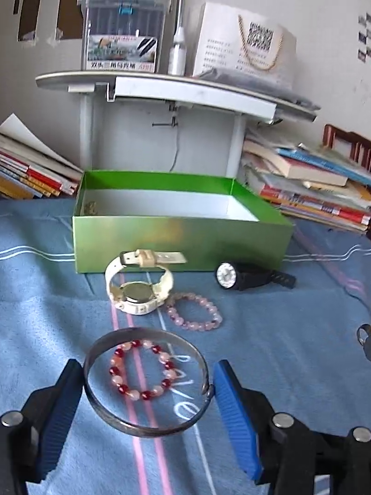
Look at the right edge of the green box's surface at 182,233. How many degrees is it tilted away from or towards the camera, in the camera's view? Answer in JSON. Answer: {"direction": "away", "degrees": 16}
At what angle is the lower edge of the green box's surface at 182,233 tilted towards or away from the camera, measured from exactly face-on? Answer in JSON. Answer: {"direction": "away", "degrees": 28}
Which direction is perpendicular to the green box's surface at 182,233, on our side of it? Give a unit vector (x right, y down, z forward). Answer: [0.24, 0.50, -0.83]
